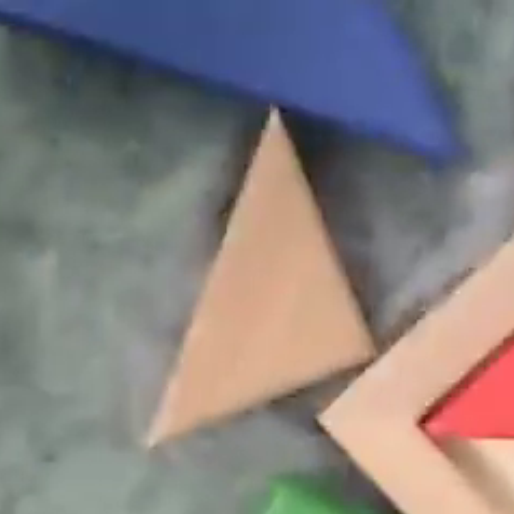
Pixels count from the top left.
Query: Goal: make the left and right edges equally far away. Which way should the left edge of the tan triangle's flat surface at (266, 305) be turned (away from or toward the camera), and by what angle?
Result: turn it toward the camera by 7 degrees
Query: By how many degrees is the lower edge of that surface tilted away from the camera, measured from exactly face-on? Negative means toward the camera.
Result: 0
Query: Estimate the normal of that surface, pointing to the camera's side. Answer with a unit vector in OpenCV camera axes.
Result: [-0.13, -0.05, -0.99]
